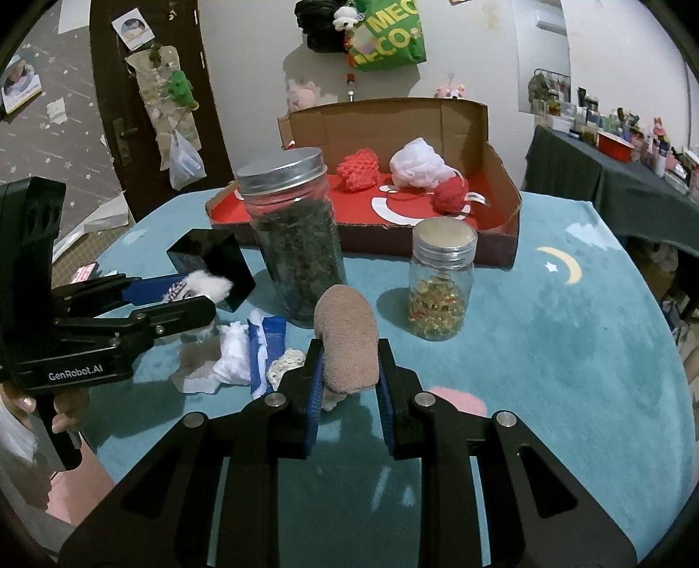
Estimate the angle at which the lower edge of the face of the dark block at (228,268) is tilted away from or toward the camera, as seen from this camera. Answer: Away by 13 degrees.
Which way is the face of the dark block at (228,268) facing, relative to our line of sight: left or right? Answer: Right.
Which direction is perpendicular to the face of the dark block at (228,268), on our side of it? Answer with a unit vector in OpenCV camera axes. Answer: [0.89, 0.21, -0.41]
